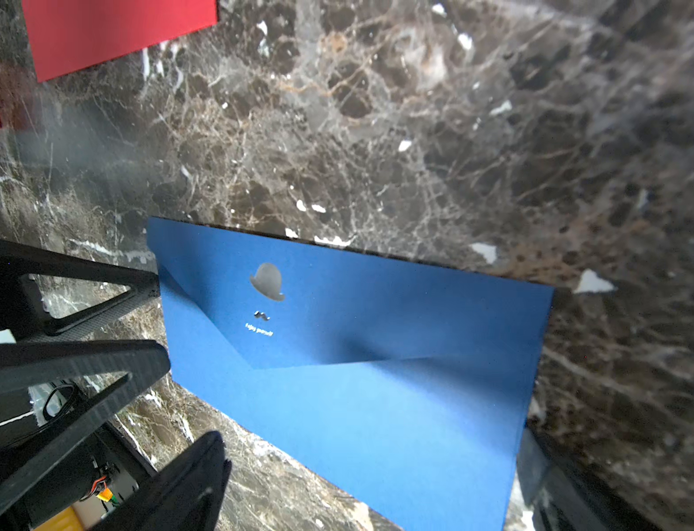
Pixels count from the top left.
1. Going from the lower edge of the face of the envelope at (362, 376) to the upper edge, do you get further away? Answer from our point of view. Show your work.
Normal (right, down, forward): [-0.56, 0.20, -0.80]
Result: nope
